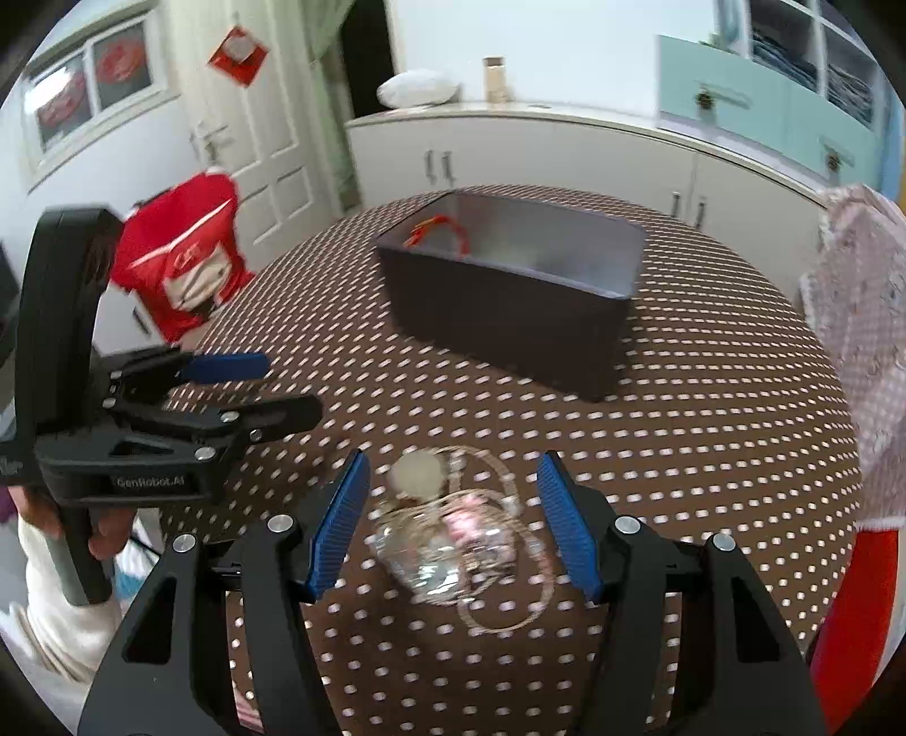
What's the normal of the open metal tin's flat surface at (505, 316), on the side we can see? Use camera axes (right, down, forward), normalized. x=-0.50, y=0.66, z=-0.56
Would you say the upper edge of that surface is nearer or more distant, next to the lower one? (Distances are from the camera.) nearer
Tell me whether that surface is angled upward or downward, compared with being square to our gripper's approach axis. downward
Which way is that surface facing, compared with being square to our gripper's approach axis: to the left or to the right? to the left
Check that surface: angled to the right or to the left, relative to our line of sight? to the left
